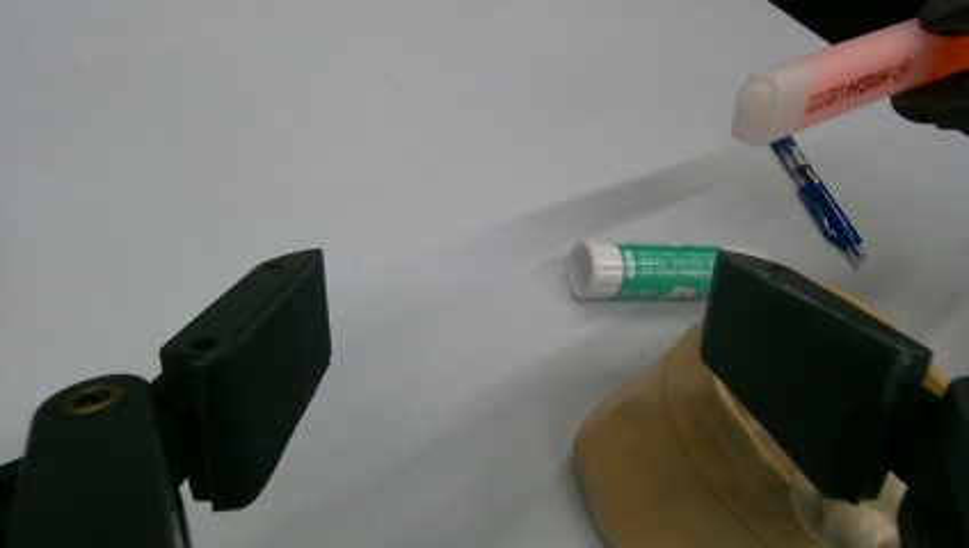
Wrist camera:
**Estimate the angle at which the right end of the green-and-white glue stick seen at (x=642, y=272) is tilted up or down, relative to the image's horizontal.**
down by 2°

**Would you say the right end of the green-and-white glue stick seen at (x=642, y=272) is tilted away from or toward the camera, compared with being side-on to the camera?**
away from the camera

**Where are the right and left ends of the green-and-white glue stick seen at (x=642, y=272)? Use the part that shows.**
(x=720, y=274) and (x=569, y=270)

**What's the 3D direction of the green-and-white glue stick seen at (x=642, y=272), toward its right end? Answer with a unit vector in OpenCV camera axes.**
[0.96, 0.02, 0.26]

